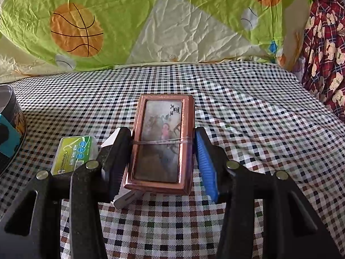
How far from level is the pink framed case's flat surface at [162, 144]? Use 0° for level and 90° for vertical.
25°
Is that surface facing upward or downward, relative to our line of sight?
up
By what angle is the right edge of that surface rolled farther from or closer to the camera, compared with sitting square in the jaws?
8° closer
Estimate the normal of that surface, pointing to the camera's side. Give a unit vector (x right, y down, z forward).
x=-0.08, y=-0.40, z=-0.91
